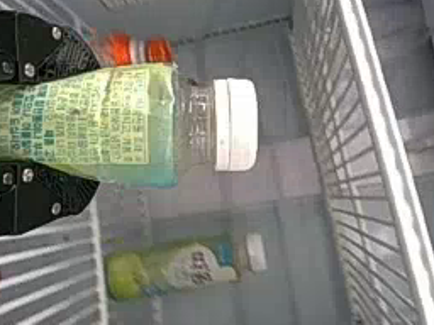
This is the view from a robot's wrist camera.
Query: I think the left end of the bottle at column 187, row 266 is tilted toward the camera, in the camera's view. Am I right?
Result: No
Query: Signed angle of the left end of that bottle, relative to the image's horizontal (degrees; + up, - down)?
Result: -11
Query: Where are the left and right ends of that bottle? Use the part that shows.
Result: column 106, row 281 and column 264, row 251
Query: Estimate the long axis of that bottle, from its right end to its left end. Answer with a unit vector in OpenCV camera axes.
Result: x=-0.97, y=0.21, z=0.12
